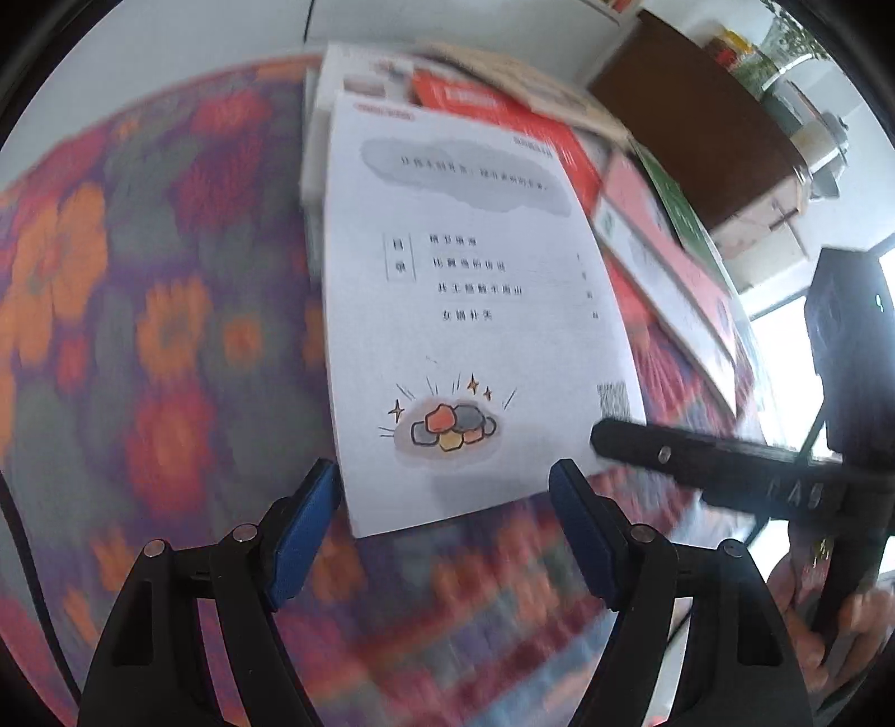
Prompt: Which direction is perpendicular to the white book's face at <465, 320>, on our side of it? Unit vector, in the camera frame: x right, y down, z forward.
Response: (0.37, -0.26, -0.89)

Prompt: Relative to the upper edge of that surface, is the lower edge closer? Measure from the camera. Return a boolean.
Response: True

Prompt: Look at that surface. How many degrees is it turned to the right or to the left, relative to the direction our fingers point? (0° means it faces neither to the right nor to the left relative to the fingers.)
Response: Right by 23 deg.

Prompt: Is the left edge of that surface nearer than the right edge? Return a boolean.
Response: True

